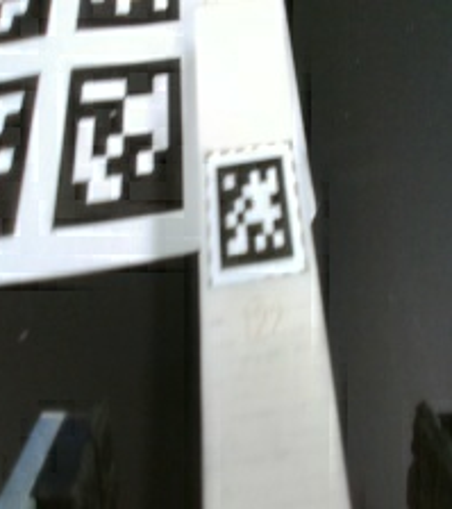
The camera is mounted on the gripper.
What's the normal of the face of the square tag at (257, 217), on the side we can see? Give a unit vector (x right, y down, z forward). x=-0.03, y=-0.55, z=-0.83
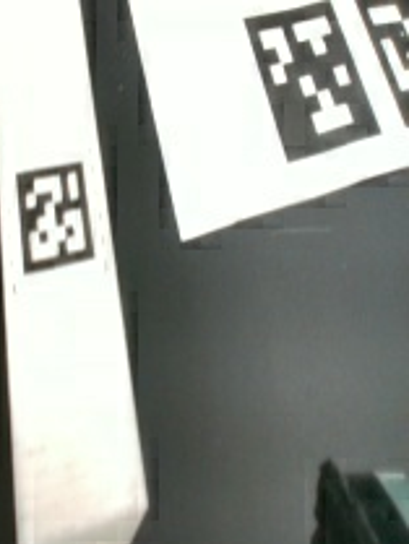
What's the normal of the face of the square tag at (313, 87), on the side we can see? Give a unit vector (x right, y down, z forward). x=0.28, y=-0.49, z=-0.82
